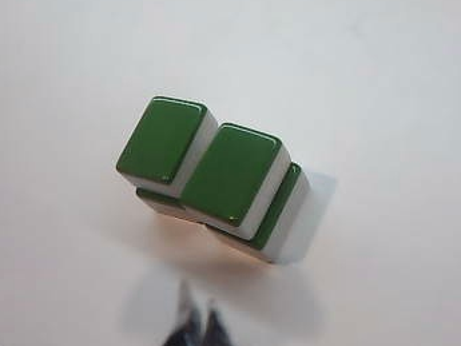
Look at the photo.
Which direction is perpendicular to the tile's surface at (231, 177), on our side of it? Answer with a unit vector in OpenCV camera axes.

[-0.34, -0.43, -0.84]

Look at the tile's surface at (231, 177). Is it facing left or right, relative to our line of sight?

left

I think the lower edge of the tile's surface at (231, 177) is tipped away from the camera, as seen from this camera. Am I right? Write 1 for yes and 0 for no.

0

